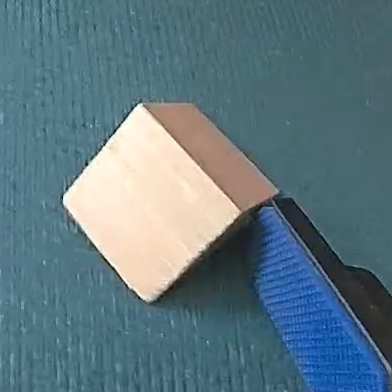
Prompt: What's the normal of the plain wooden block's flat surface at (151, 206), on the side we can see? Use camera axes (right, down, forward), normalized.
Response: (-0.40, 0.19, -0.90)

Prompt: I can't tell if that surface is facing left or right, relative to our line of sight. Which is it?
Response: Left

